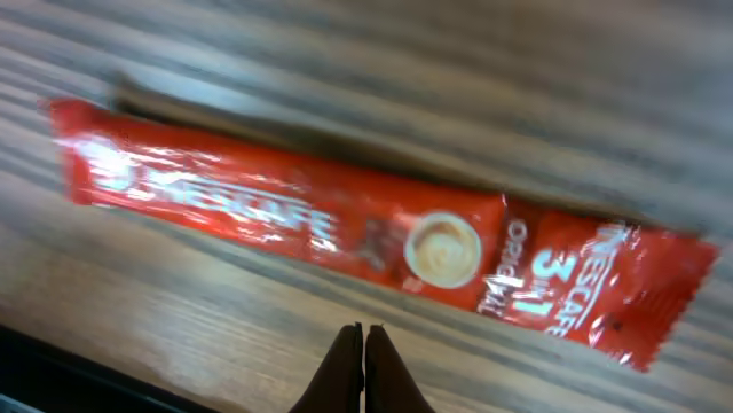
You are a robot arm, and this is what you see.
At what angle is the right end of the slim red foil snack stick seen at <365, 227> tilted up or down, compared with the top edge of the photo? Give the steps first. Ends: right <704, 317>; left <38, 140>
Result: Down by 15 degrees
